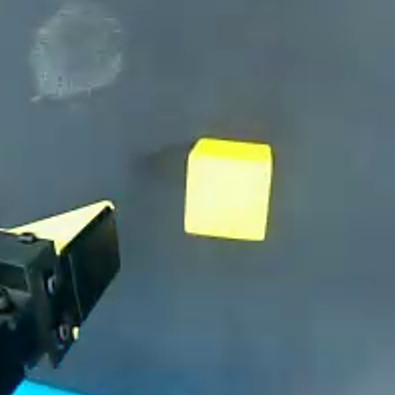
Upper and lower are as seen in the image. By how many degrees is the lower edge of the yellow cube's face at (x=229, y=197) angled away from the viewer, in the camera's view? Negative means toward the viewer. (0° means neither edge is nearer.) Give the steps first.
Normal (right, down, forward): x=-0.16, y=0.31, z=-0.94
Result: 18
